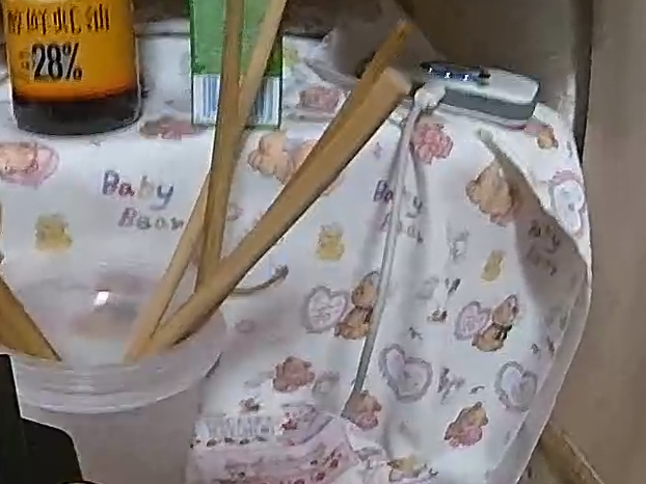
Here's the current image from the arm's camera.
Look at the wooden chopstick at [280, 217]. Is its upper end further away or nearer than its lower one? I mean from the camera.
nearer
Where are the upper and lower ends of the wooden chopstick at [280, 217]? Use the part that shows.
[398, 70] and [151, 354]
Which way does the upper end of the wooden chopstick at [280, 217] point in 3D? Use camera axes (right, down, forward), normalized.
x=0.56, y=-0.53, z=-0.64
